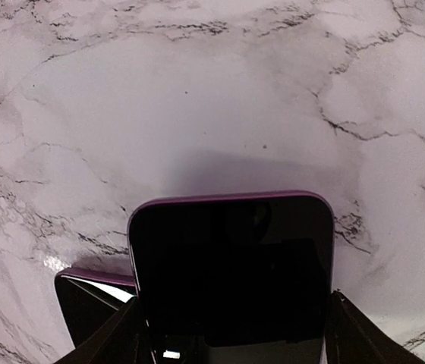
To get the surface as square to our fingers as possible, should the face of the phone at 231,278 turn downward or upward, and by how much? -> Turn it 24° down.
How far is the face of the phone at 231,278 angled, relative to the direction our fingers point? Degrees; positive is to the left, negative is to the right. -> -1
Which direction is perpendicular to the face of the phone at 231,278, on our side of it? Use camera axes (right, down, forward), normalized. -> x=-0.06, y=0.04, z=-1.00
